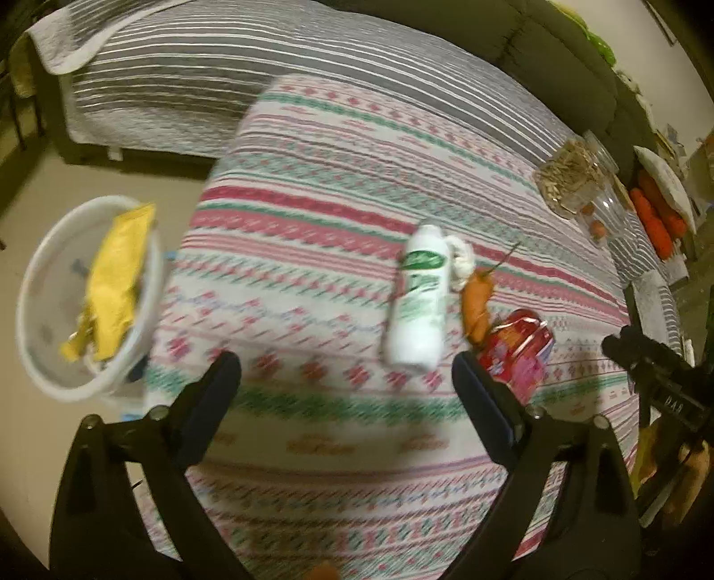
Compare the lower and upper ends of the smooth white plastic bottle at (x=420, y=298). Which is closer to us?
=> Lower
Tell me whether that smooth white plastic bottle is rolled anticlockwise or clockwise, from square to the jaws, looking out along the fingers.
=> Clockwise
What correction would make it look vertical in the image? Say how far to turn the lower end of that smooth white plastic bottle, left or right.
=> Turn it 6° right
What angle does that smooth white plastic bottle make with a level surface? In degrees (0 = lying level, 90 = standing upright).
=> 1°
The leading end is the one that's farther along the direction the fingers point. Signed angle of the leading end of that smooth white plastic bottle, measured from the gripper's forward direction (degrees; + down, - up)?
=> -45
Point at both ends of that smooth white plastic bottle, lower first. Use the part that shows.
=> (x=410, y=373) and (x=426, y=222)
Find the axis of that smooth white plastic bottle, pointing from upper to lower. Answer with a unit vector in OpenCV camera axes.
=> [-0.20, 0.86, -0.47]
